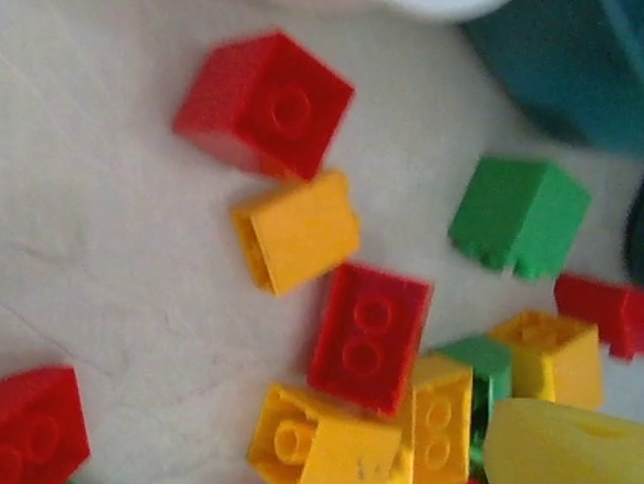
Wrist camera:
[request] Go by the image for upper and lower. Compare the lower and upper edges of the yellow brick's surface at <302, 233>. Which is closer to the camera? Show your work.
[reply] Normal (right, down, forward): [0.60, 0.17, -0.78]
Result: upper
